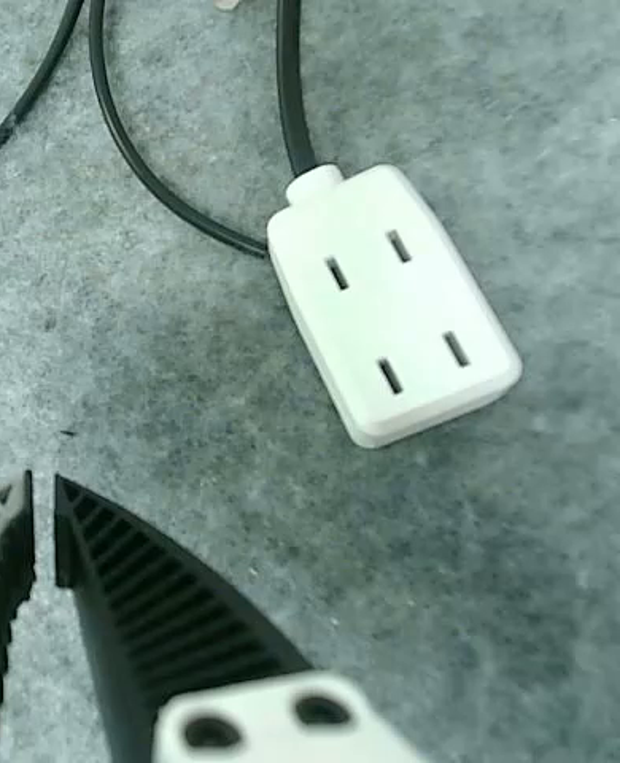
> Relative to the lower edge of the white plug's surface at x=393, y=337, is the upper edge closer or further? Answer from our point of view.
Further.
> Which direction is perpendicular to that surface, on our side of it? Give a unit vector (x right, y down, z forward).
(-0.02, -0.15, -0.99)
